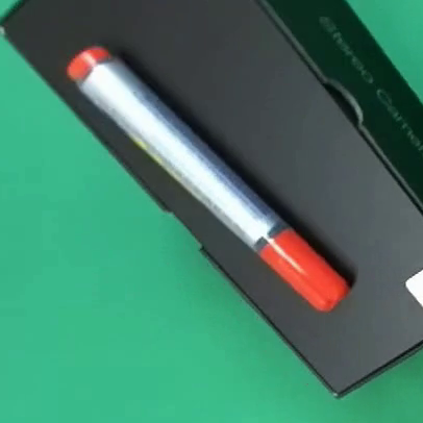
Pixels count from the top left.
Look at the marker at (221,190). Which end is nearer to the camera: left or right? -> the right end
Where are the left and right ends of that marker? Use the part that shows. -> (78,54) and (338,302)
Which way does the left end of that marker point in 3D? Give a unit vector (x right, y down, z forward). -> x=-0.67, y=-0.71, z=0.20
